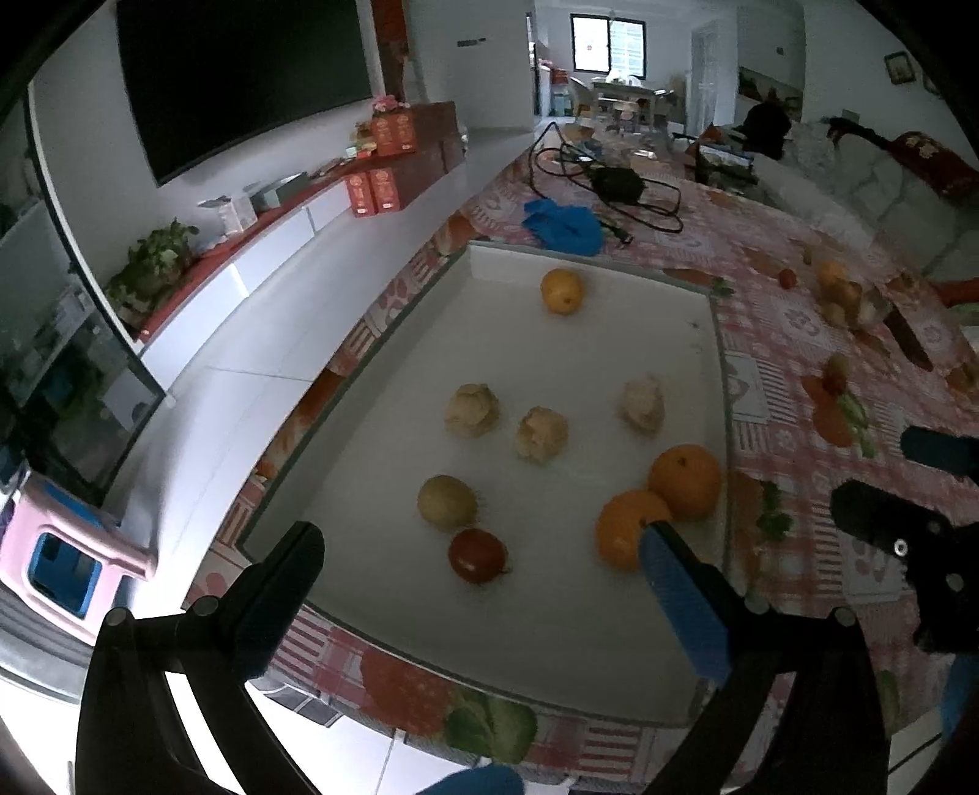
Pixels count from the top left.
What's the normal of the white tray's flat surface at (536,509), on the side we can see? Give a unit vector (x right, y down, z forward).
(-0.05, -0.66, -0.75)
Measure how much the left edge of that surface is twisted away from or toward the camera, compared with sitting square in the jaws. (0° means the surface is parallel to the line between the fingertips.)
away by 5°
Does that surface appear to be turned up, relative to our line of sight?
yes
